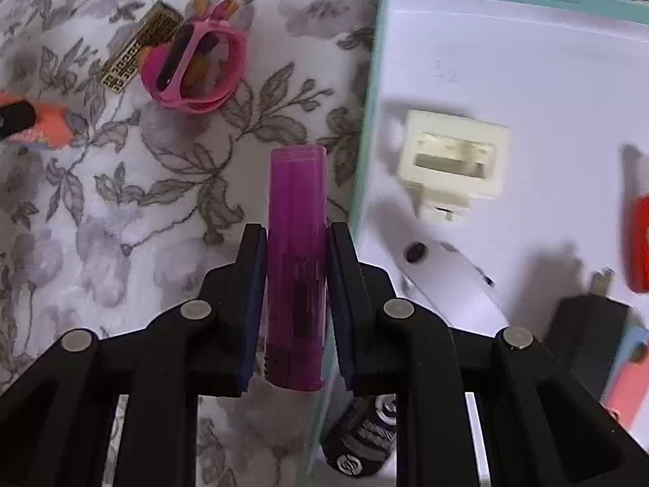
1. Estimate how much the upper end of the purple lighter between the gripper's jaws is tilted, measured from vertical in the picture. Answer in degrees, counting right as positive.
1
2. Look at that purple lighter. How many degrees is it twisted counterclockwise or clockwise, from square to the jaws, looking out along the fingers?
1 degree clockwise
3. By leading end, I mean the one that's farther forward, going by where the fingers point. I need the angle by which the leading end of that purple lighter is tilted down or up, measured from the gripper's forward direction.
58 degrees up
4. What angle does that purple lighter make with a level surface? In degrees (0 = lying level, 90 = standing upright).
6 degrees
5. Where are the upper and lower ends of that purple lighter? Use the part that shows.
(297, 144) and (292, 392)
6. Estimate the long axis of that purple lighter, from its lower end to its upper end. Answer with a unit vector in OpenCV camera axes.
[0.00, -1.00, 0.02]
